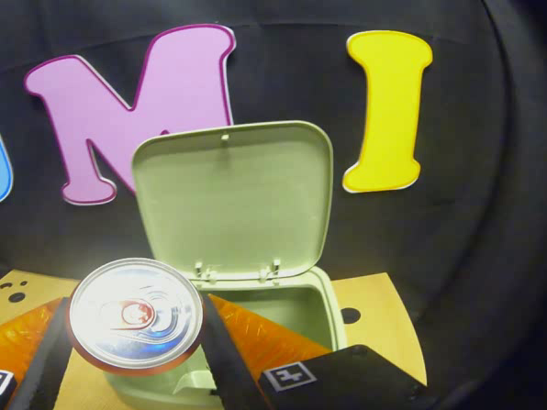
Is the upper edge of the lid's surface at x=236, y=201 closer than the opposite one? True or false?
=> true
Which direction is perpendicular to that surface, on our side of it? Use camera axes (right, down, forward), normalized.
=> x=0.09, y=0.48, z=-0.87
